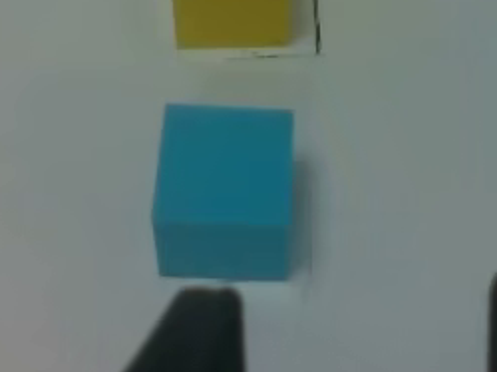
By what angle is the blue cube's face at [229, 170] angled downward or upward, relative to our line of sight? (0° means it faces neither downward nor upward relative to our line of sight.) 28 degrees upward
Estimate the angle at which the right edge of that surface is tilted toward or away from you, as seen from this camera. 1 degree toward me
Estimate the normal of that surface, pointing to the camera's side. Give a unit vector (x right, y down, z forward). [0.01, -0.46, -0.89]
